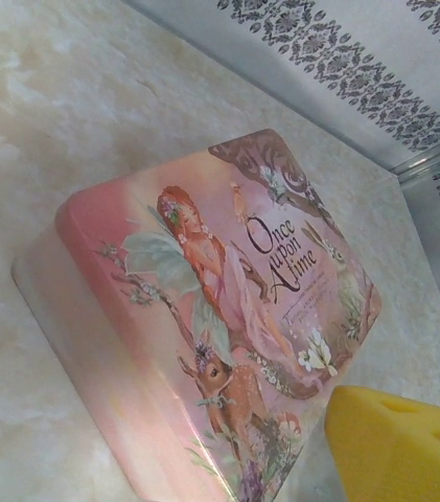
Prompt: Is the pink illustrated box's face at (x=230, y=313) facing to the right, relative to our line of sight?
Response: Yes

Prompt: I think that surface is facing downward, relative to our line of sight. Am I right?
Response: No

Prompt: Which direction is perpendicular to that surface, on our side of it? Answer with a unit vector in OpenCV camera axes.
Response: x=0.71, y=-0.37, z=-0.60

